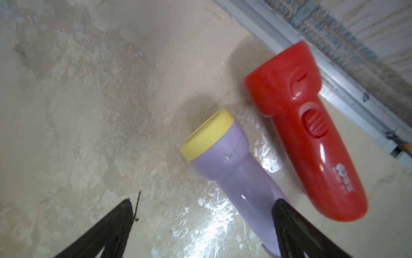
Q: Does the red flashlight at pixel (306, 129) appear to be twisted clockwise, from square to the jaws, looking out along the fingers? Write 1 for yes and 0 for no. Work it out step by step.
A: Ends: upper (273, 57); lower (349, 221)
Axis, lower to upper (right, down, forward): (-0.49, -0.87, -0.10)
Fingers: (-0.01, -0.45, 0.89)
Result: 0
